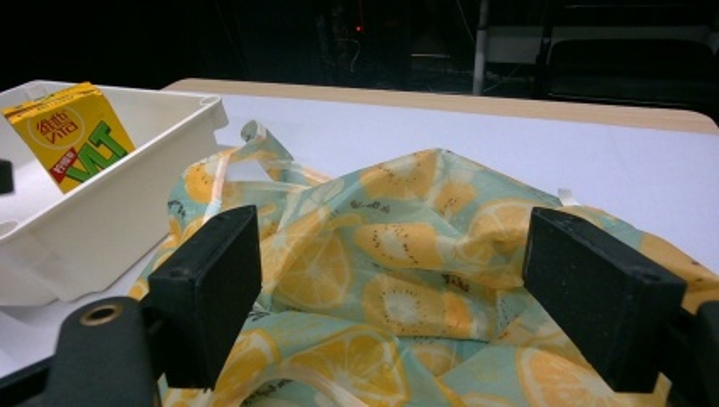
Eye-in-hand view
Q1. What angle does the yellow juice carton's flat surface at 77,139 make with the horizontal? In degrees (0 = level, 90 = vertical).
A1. 88 degrees

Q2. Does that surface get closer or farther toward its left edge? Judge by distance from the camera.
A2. closer

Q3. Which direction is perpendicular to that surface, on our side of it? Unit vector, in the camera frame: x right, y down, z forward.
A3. x=0.85, y=0.22, z=-0.47

